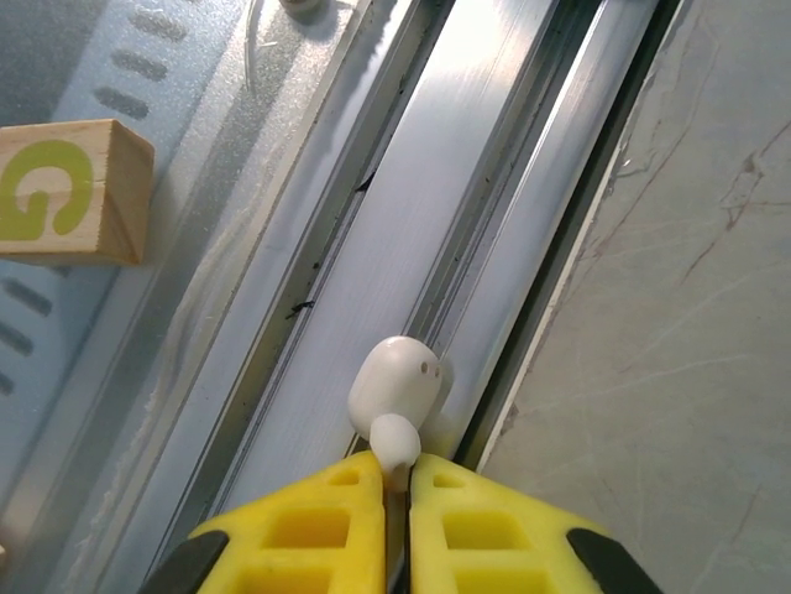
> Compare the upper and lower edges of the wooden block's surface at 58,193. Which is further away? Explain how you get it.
Normal (right, down, forward): (-0.18, -0.14, -0.97)
Result: Upper
